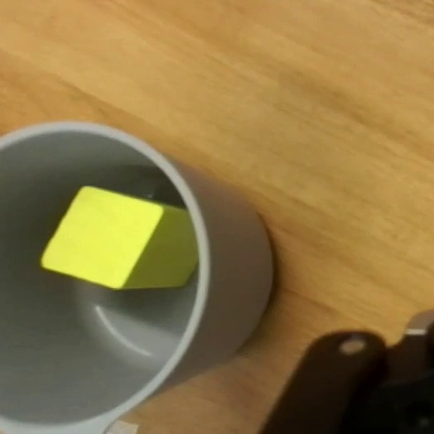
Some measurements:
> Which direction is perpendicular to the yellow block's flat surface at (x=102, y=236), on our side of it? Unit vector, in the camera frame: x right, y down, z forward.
[-0.46, -0.06, -0.89]
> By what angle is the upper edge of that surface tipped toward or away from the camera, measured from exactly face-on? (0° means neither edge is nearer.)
Away by 2 deg
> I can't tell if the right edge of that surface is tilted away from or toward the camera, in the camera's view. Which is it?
Toward
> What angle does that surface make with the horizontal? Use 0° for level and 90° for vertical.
2 deg
